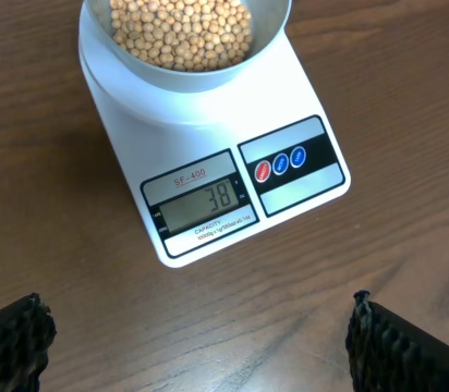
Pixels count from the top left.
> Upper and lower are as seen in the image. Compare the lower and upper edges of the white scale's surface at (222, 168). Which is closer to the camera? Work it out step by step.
Normal (right, down, forward): [0.22, -0.10, -0.97]
Result: lower
